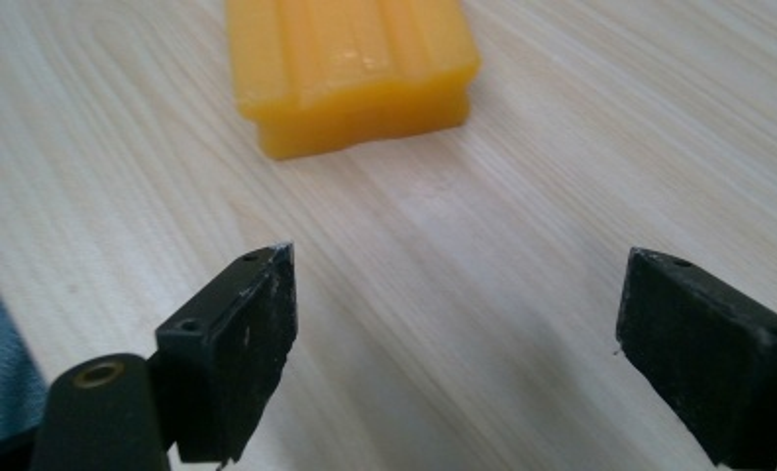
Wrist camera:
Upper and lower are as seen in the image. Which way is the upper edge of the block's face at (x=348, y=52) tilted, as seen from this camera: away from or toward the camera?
Away from the camera
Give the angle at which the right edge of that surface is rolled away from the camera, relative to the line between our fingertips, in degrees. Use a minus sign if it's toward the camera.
0
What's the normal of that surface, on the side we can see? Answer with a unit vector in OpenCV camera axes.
x=-0.05, y=-0.34, z=-0.94
